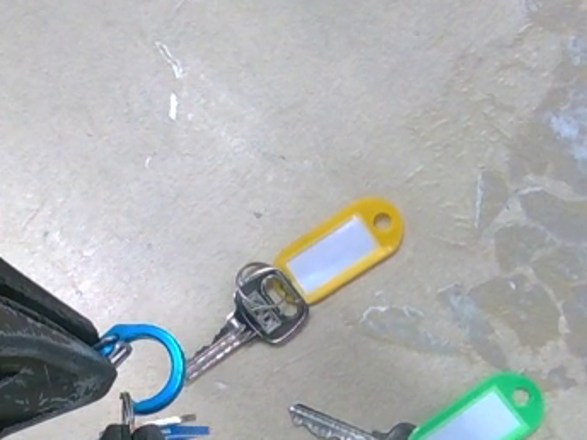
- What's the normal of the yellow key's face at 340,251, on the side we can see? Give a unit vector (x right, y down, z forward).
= x=0.07, y=-0.22, z=-0.97
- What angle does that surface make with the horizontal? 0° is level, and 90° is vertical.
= 5°
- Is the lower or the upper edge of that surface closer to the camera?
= the lower edge
